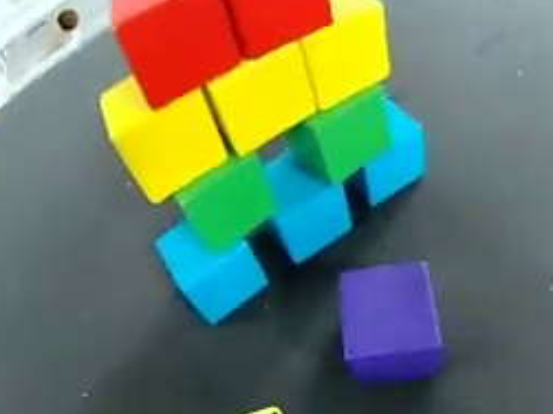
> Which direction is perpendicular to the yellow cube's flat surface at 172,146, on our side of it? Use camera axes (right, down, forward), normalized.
x=0.42, y=0.58, z=-0.70
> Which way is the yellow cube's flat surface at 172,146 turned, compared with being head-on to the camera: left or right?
right
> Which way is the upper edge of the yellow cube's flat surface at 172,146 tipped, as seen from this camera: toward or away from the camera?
toward the camera
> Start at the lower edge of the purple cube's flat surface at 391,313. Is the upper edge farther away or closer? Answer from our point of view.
farther away
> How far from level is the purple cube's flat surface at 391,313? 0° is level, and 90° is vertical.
1°
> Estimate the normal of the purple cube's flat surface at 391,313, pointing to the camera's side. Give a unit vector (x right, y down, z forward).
x=-0.26, y=-0.60, z=-0.76
